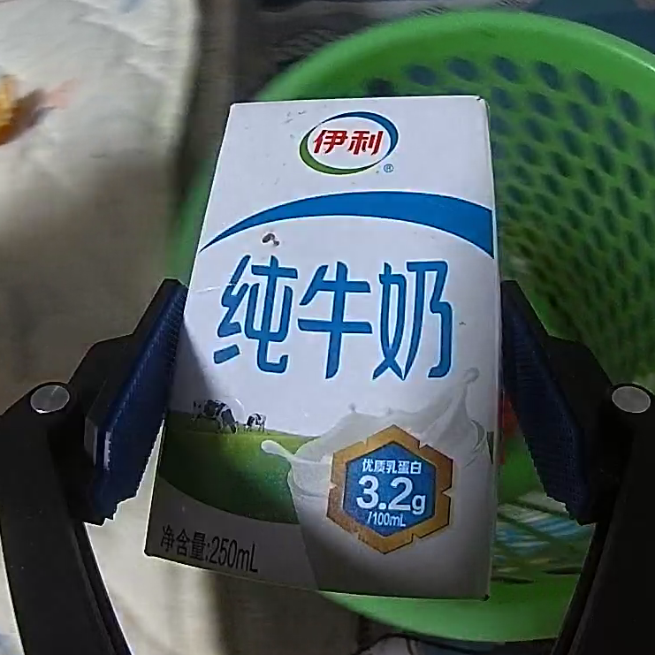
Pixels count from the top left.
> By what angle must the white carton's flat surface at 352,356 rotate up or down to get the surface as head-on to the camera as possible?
turn it 13° down
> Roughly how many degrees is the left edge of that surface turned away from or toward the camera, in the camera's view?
9° away
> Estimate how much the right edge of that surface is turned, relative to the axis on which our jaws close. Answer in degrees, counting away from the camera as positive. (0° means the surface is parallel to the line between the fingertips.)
-10
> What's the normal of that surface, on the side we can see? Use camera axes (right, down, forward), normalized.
[-0.19, -0.27, -0.94]
